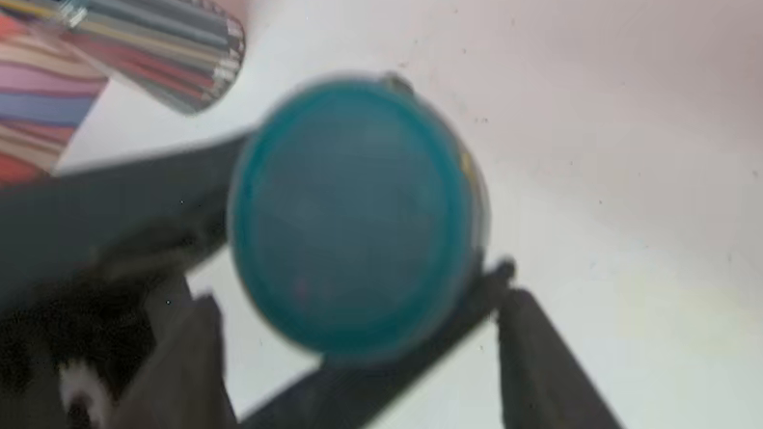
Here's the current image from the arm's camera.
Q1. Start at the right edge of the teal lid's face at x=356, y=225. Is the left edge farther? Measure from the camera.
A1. Yes

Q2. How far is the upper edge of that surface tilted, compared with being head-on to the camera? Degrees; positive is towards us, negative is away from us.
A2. 2

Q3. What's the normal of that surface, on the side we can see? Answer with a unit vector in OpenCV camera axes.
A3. (-0.24, 0.03, -0.97)

